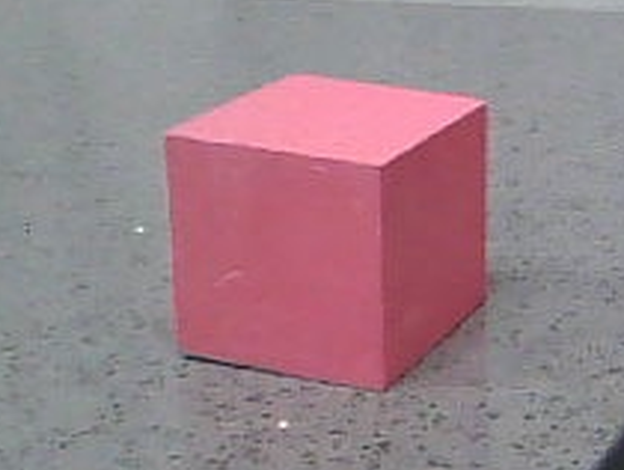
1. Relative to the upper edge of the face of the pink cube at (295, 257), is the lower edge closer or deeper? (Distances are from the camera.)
deeper
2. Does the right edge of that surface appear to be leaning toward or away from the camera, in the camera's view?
toward the camera
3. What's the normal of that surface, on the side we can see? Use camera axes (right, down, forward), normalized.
x=-0.53, y=0.34, z=-0.78
